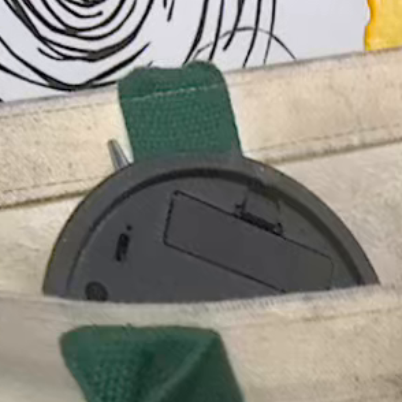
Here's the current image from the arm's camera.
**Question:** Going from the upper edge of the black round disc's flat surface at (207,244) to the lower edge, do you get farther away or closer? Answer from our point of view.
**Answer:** Closer

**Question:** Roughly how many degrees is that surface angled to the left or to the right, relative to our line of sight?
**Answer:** 21° right

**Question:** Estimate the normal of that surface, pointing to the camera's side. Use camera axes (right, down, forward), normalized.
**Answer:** [0.33, -0.35, -0.88]

